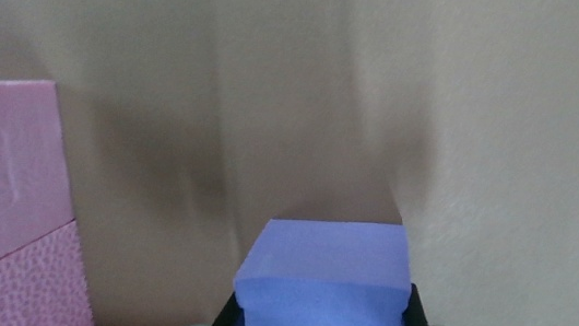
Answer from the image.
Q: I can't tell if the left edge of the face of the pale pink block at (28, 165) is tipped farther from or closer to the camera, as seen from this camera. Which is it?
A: Closer
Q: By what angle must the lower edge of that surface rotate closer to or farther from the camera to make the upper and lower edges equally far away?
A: 0 degrees
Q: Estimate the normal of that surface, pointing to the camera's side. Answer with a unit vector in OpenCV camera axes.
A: (0.98, -0.01, -0.18)
